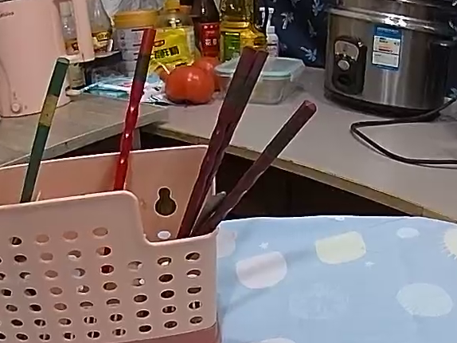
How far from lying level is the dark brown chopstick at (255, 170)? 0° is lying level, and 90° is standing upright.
52°
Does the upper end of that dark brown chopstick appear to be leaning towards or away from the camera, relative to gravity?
towards the camera
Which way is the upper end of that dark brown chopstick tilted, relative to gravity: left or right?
right
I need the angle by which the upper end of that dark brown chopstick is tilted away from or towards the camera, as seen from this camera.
towards the camera by 35°
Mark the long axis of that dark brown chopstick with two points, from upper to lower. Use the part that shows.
(313, 103) and (198, 238)
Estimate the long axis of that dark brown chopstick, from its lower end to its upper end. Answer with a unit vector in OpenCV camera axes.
x=0.50, y=-0.64, z=-0.59
